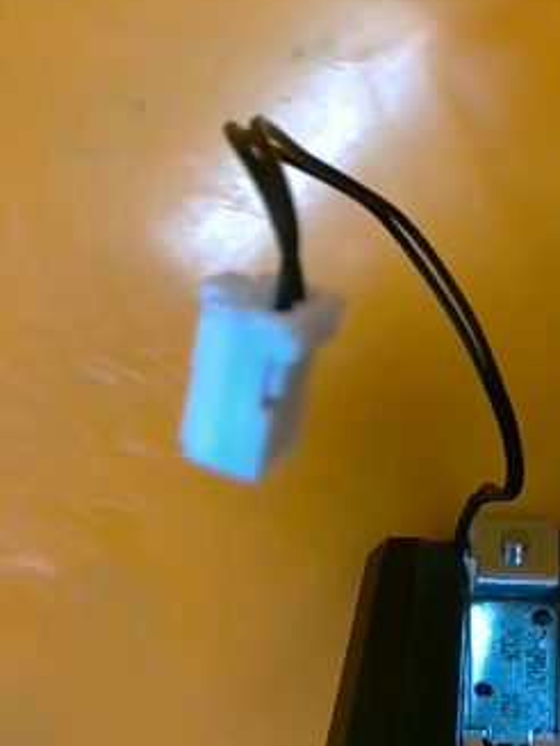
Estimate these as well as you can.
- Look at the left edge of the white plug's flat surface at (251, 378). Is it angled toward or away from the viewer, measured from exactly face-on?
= Away.
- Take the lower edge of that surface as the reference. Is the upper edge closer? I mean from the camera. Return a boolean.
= True
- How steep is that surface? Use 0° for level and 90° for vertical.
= 1 degree.
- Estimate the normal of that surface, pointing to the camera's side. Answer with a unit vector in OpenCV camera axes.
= x=-0.28, y=0.45, z=-0.85
